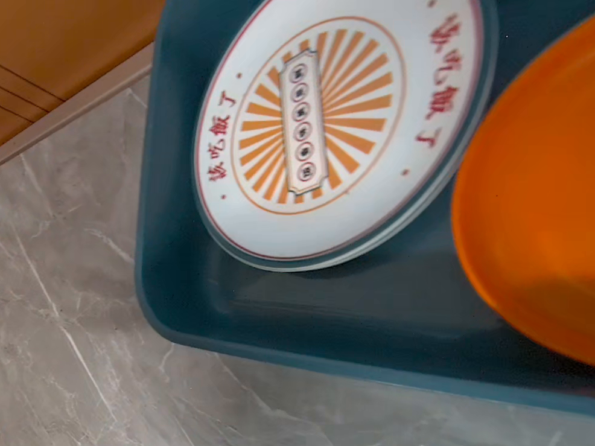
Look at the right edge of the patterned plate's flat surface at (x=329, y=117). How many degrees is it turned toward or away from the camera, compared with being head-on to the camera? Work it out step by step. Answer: Normal (right, down, forward): (-0.43, -0.25, -0.87)
Result: Toward by 26°.
